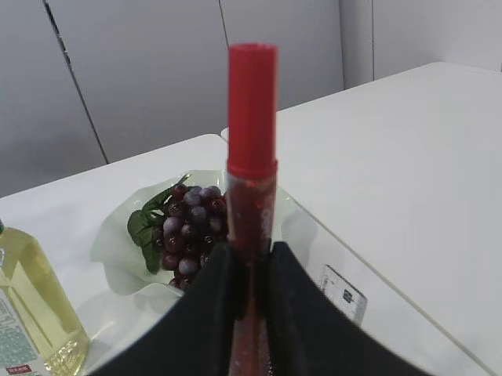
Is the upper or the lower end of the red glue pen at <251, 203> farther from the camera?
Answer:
The lower end
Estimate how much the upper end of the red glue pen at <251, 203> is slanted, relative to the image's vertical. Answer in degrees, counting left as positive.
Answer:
0
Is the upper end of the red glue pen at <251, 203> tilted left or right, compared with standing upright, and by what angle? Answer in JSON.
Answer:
{"direction": "right", "degrees": 10}
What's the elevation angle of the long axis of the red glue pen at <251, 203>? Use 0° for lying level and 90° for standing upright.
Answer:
79°
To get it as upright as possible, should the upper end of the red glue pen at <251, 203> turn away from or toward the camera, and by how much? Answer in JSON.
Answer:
{"turn": "toward", "degrees": 4}
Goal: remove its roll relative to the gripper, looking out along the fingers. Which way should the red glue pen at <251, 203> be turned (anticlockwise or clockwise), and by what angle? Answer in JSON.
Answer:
{"turn": "none", "degrees": 0}
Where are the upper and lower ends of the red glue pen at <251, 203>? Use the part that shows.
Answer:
<252, 44> and <250, 375>
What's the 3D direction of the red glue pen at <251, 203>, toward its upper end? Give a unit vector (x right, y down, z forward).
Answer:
x=0.00, y=-0.90, z=-0.43
